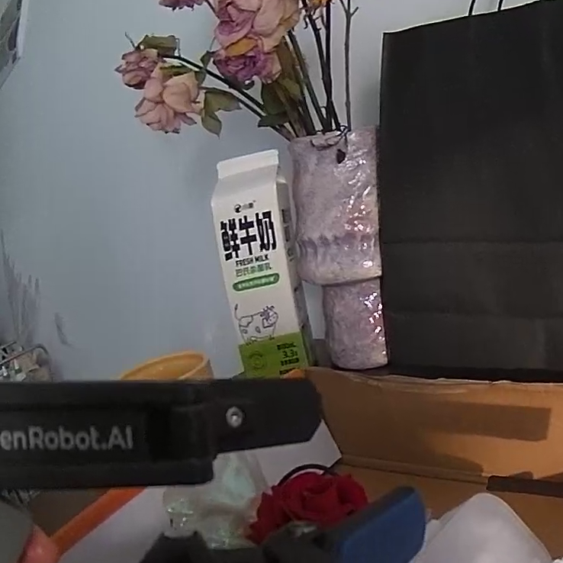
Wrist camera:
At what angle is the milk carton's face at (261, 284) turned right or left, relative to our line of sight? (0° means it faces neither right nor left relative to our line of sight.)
12° left
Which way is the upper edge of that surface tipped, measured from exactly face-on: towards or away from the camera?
towards
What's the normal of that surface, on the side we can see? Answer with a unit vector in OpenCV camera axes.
[-0.17, 0.16, -0.97]
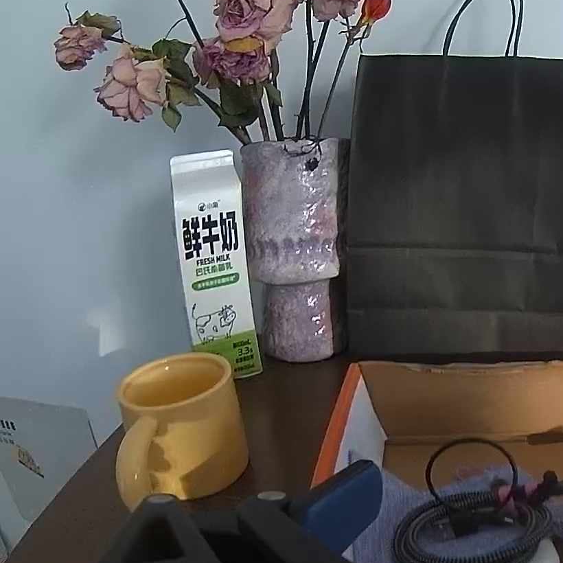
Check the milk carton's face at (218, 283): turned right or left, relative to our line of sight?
right
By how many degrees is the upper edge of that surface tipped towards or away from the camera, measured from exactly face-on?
11° towards
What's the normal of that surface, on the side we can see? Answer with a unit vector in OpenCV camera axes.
[0.28, 0.18, -0.94]
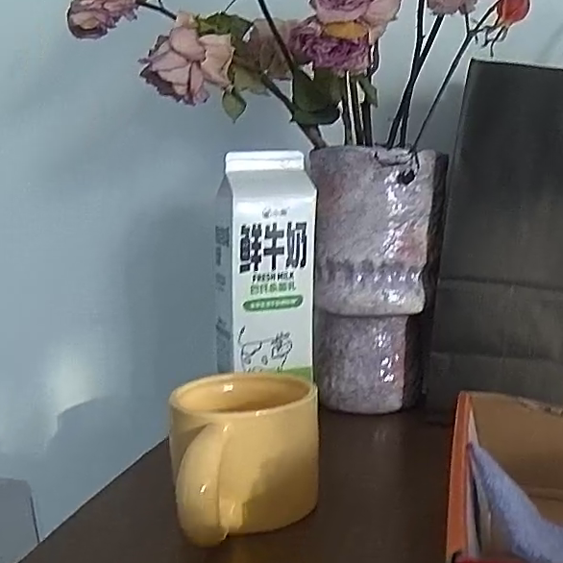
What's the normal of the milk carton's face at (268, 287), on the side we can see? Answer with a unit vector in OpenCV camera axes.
[0.29, 0.10, -0.95]
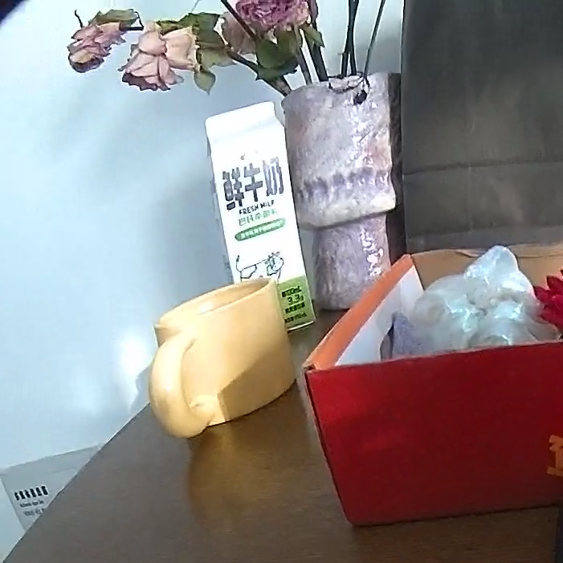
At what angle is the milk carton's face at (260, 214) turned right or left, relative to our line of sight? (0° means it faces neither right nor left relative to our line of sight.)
9° right
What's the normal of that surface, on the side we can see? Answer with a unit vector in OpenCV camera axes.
[0.20, 0.08, -0.98]
